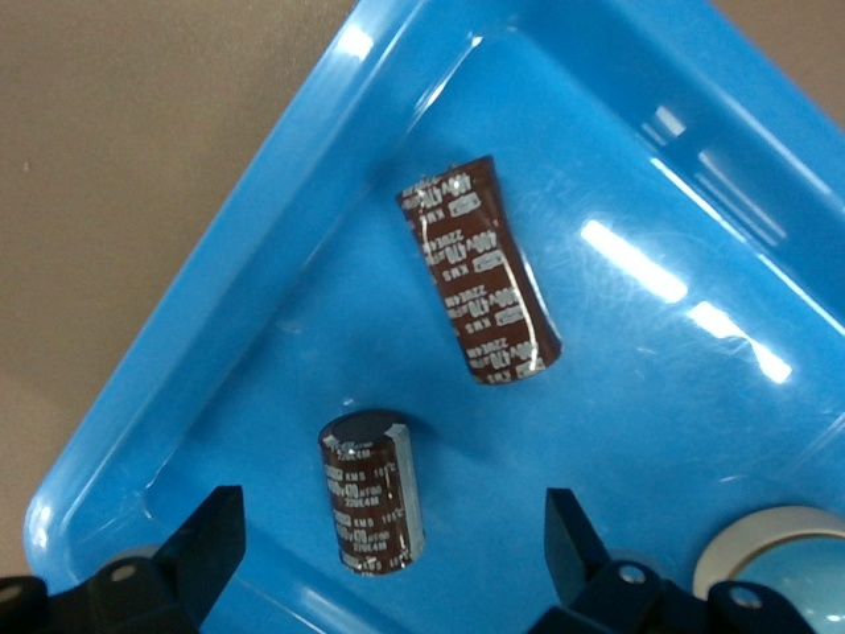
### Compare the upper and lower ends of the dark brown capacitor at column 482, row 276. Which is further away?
Lower.

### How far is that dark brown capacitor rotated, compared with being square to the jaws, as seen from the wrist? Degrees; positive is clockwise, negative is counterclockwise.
-20

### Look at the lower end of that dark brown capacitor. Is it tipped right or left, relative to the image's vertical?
Right.

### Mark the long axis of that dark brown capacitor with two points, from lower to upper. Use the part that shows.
column 519, row 379 and column 444, row 171

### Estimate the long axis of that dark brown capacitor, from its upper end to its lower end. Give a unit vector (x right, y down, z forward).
[0.36, 0.90, 0.23]

